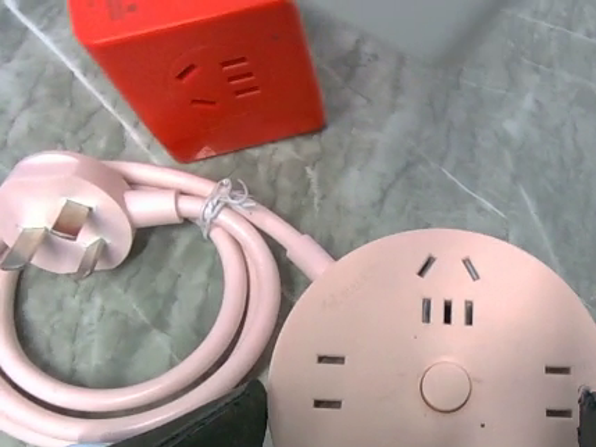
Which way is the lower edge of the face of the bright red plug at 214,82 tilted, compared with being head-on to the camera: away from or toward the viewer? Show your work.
Normal (right, down, forward): (0.23, 0.85, -0.48)
Result: Away from the viewer.

